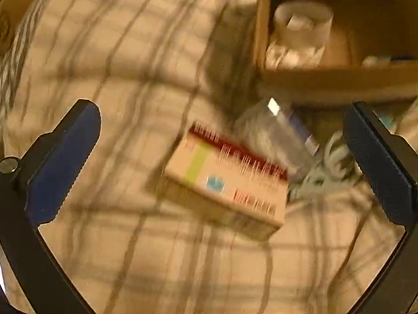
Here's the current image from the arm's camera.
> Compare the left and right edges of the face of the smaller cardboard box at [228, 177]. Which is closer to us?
the left edge
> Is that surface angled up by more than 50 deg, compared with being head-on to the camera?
no
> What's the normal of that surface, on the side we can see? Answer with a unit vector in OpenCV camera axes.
x=0.35, y=-0.61, z=-0.71
